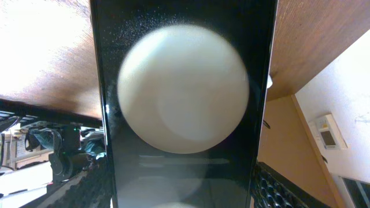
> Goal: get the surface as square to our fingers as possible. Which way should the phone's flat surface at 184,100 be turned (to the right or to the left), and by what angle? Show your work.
Normal (right, down, forward): (0.01, 0.28, -0.96)
Fingers: (0.00, -0.44, 0.90)
Result: turn it 1° left
